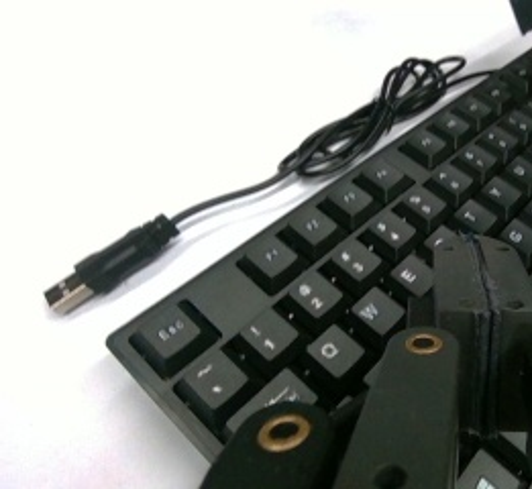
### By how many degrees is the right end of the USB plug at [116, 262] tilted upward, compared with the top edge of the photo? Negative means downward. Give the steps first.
Ends: right [173, 224]; left [49, 306]
Result: 34

